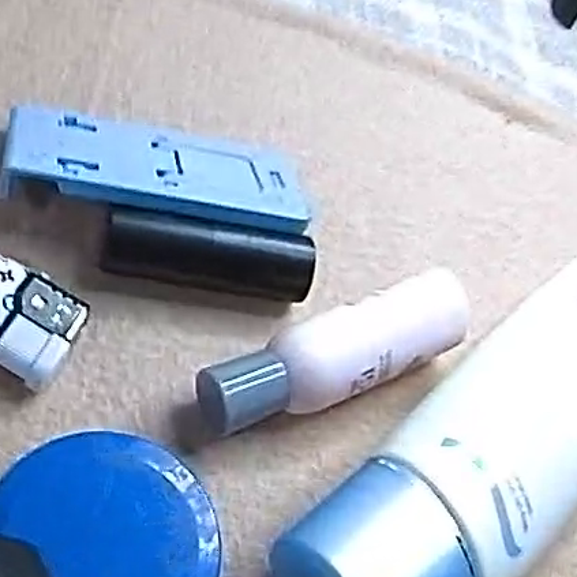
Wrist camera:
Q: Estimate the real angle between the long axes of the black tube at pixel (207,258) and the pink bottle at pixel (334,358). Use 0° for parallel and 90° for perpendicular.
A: 30°.
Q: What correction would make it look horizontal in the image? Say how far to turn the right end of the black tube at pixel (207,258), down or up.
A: Turn it 12° up.
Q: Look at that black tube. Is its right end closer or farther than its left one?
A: Farther.
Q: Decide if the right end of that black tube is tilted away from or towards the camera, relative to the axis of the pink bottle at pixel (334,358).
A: Towards the camera.
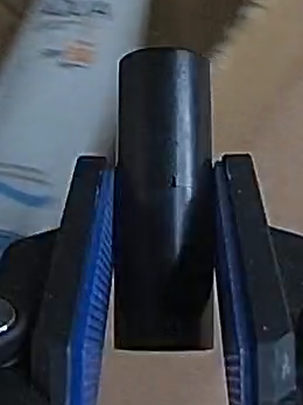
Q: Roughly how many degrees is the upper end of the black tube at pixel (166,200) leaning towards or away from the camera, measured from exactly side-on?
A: 4° away from the camera.
